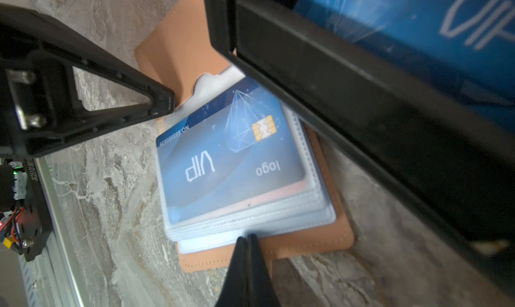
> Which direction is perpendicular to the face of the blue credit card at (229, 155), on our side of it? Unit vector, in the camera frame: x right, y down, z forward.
(-0.42, -0.04, -0.91)
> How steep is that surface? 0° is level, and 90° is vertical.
3 degrees
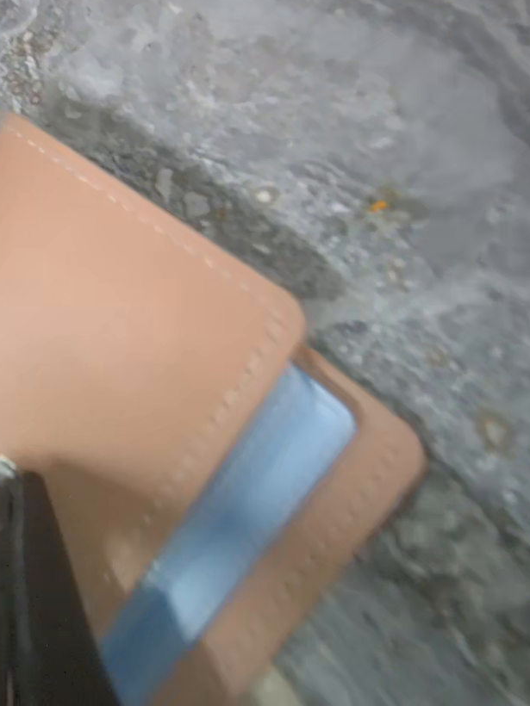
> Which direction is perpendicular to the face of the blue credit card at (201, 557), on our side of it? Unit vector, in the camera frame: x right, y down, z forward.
(0.24, 0.20, -0.95)
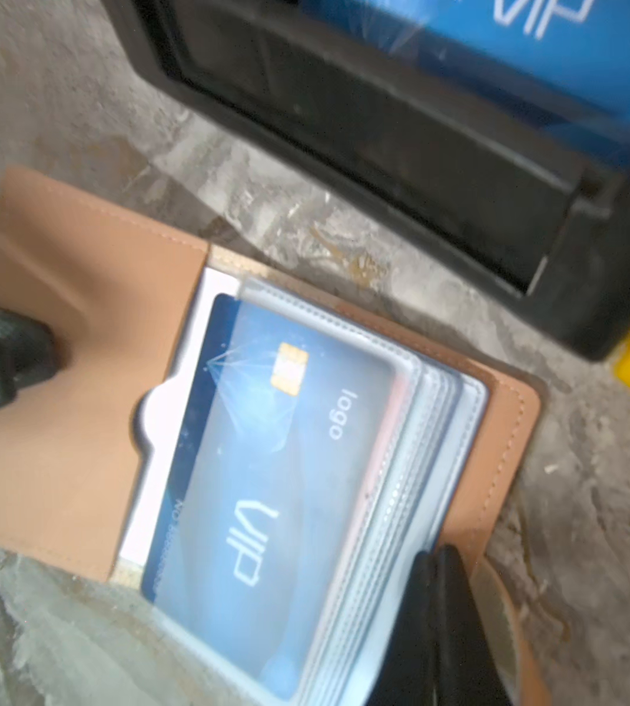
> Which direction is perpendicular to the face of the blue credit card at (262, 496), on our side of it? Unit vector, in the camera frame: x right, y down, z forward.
(-0.52, 0.03, -0.85)
